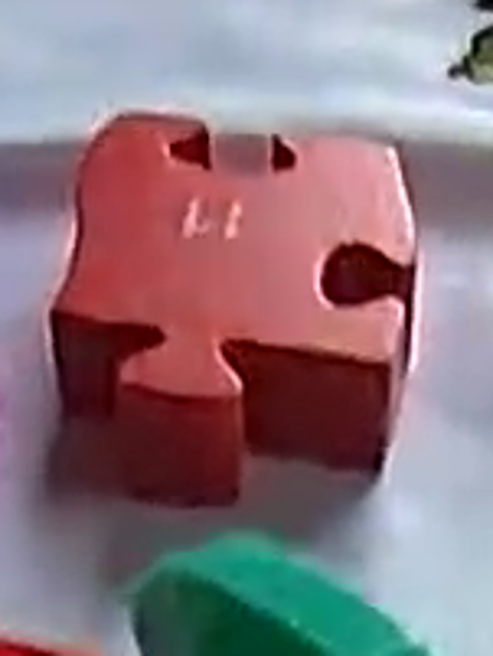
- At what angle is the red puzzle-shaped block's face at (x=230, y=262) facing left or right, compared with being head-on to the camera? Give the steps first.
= Normal (right, down, forward): (0.01, -0.76, -0.65)
Result: 0 deg
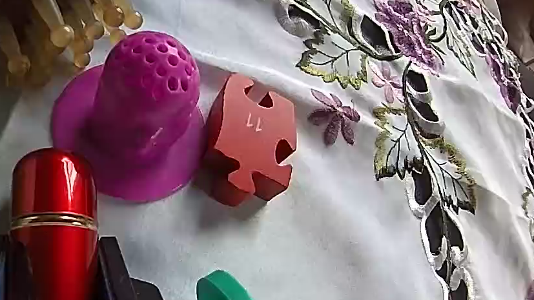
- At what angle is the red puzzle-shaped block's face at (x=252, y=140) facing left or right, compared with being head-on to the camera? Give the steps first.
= Normal (right, down, forward): (0.48, -0.42, -0.77)
Result: 30 deg right
